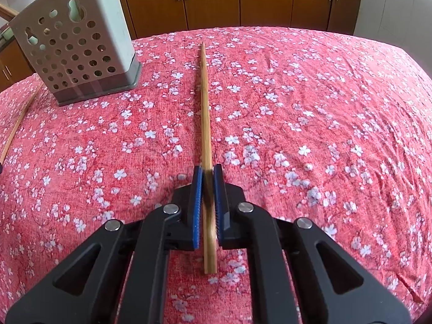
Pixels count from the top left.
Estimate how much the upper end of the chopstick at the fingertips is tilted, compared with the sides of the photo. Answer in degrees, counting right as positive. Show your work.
Ends: upper (x=202, y=42); lower (x=211, y=274)
Result: -2
